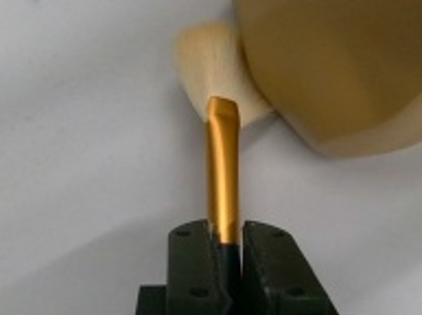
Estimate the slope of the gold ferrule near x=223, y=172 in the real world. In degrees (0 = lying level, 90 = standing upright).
2°
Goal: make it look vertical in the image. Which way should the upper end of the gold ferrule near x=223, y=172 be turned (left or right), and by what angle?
turn it 1° right
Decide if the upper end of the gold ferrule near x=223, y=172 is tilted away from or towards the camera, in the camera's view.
away from the camera
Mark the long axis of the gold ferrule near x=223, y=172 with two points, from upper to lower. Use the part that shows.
x=221, y=96 and x=224, y=244
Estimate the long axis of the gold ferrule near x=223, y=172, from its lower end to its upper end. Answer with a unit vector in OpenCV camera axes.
[-0.03, -0.96, 0.28]
